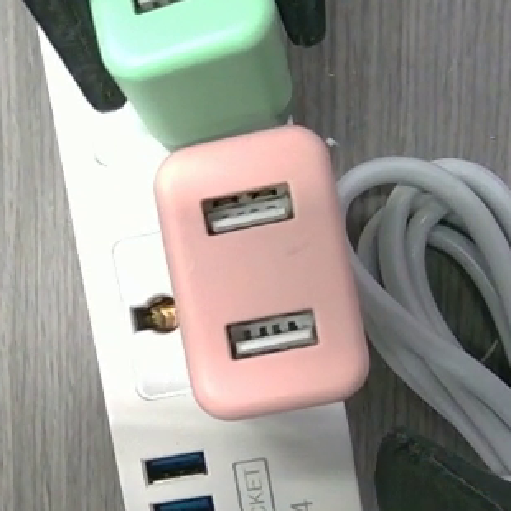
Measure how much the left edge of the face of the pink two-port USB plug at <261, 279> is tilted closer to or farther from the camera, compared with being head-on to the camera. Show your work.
Normal (right, down, forward): (-0.03, -0.09, -1.00)
Result: Farther from the camera by 1°.

